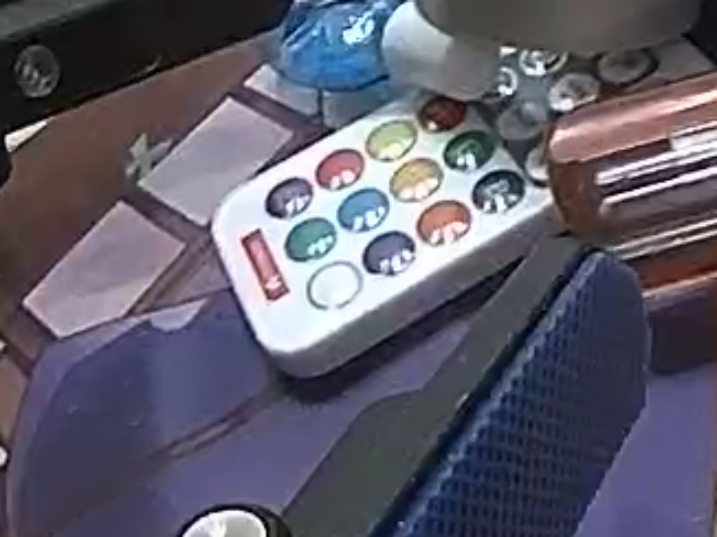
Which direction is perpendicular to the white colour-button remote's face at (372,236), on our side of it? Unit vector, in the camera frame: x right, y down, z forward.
x=-0.36, y=-0.64, z=-0.68
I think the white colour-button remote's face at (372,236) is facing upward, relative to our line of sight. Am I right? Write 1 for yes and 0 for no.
1
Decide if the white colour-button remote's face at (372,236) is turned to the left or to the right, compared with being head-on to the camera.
left
